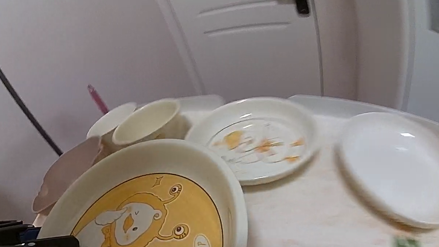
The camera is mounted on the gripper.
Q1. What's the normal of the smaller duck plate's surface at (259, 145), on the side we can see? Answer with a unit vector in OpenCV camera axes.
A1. (-0.28, -0.75, -0.59)

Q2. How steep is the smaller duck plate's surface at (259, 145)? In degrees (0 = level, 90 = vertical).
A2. 1 degree

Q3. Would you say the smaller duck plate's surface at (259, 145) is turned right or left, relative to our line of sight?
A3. Left

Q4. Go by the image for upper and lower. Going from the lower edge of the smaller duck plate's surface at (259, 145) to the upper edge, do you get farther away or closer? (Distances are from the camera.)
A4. Farther away

